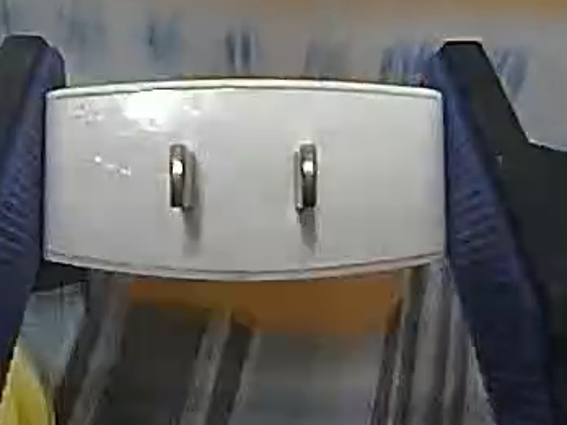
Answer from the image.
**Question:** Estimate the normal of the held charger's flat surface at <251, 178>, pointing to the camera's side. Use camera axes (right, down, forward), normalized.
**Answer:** x=0.01, y=-0.13, z=-0.99

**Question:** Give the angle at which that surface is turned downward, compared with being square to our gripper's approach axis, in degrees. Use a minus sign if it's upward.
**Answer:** -45

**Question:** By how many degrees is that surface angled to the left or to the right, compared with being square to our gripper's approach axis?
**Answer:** to the left by 3 degrees

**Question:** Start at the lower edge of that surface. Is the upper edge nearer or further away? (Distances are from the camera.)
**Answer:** further away

